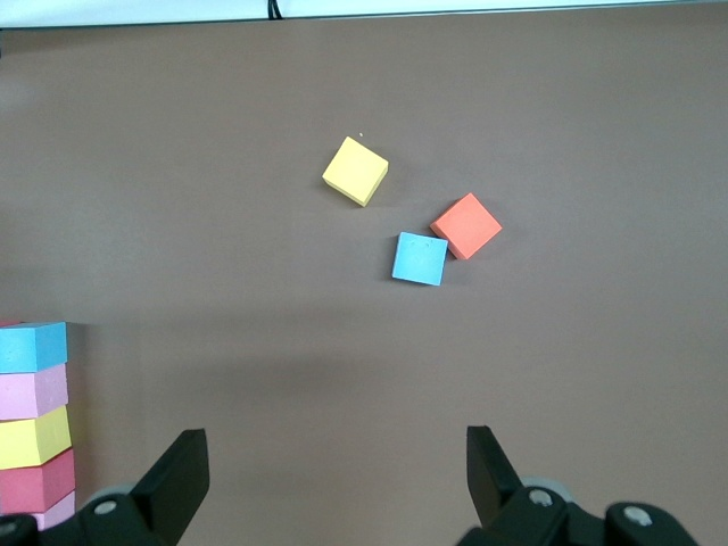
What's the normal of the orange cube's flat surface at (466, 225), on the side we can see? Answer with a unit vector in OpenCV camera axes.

[-0.05, 0.04, -1.00]

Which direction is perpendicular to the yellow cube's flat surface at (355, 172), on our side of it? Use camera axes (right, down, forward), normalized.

[-0.04, 0.04, -1.00]

